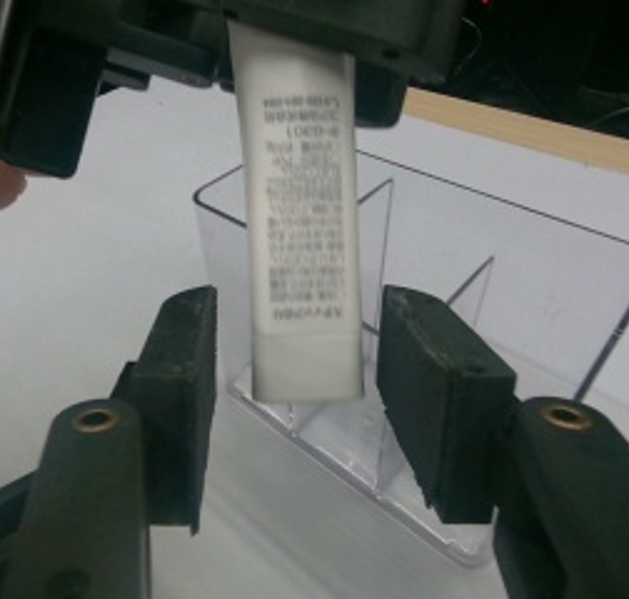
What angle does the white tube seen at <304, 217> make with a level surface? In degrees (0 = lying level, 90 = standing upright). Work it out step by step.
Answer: Ends: upper <298, 16>; lower <310, 399>
Axis, lower to upper (right, down, forward): x=-0.03, y=-0.99, z=-0.11
Up: x=0.00, y=-0.74, z=-0.67
Result: 54 deg
